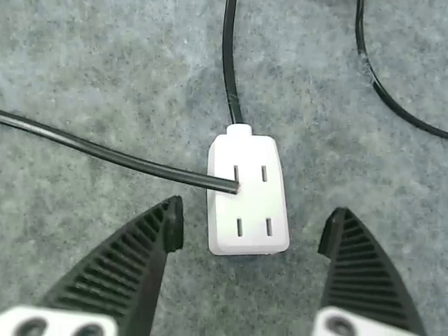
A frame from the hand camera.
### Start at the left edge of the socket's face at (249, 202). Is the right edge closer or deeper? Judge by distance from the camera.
deeper

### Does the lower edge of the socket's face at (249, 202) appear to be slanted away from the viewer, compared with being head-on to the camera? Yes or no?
no

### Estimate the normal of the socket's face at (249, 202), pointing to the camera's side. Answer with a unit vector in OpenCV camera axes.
[0.13, -0.25, -0.96]

